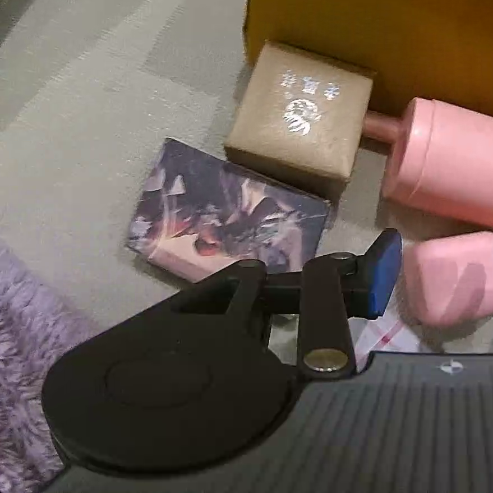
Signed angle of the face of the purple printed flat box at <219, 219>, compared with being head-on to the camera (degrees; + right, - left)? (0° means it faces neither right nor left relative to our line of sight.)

-8

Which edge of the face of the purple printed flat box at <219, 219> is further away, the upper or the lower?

the upper edge

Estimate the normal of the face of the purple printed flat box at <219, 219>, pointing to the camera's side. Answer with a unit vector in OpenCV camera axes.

x=-0.07, y=-0.10, z=-0.99

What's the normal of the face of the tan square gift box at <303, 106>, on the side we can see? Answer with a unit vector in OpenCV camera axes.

x=-0.08, y=-0.12, z=-0.99

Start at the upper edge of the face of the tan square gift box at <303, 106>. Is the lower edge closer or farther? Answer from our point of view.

closer

